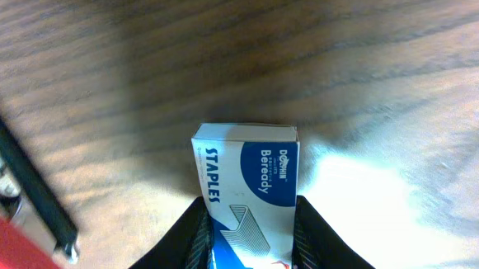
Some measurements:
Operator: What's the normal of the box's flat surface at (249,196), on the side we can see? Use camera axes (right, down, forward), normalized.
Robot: [-0.08, 0.41, -0.91]
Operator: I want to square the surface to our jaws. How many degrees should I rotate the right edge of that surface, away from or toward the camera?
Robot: Turn it 3° away from the camera
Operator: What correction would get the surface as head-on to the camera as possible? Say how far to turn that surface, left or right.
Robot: Turn it 3° right
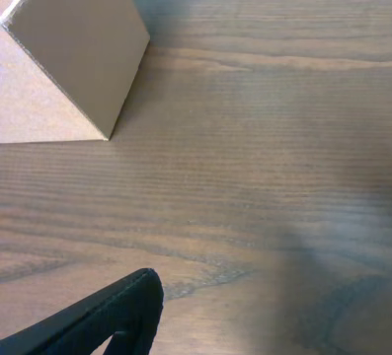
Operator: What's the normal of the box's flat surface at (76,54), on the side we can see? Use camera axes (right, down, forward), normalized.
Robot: [0.95, -0.02, -0.33]
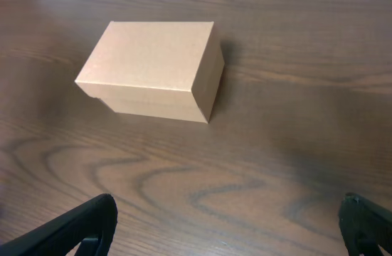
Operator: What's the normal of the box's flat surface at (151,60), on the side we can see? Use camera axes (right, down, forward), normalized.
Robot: [-0.28, -0.45, -0.85]
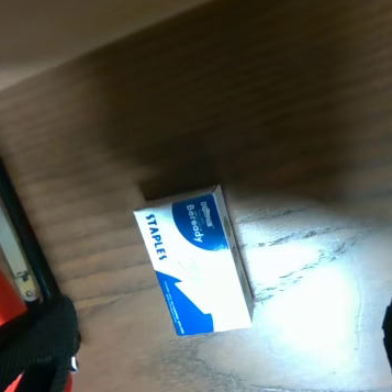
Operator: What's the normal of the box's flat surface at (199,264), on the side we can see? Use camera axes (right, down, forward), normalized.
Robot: [-0.21, 0.25, -0.94]
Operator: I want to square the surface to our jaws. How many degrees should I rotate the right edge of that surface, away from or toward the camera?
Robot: Turn it 7° away from the camera
